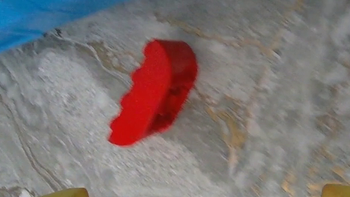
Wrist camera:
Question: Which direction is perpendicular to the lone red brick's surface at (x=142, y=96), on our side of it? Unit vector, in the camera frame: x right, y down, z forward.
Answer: x=-0.47, y=0.14, z=-0.87

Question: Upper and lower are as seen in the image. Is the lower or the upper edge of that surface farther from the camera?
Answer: The lower edge

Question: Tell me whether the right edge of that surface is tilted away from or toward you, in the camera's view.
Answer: Toward me

